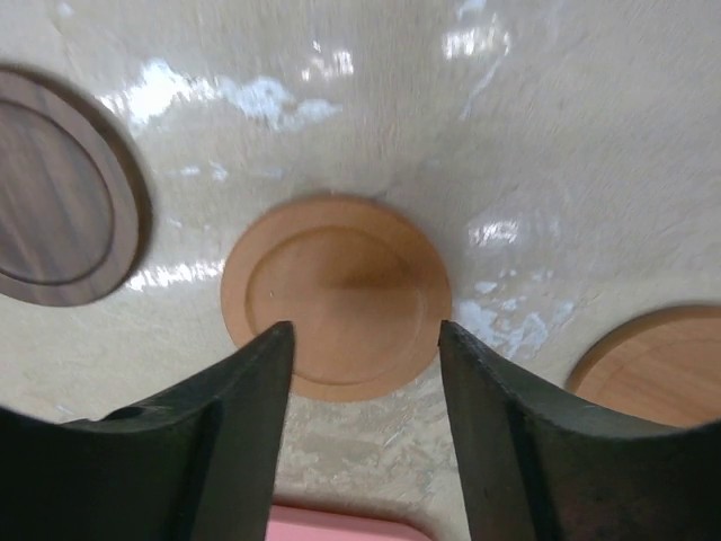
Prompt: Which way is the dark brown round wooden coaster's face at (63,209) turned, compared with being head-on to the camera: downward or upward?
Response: Down

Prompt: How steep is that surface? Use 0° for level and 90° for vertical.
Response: 1 degree

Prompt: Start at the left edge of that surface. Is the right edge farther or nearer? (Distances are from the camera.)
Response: Nearer

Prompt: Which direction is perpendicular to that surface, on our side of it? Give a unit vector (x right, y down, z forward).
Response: x=-0.09, y=0.40, z=-0.91

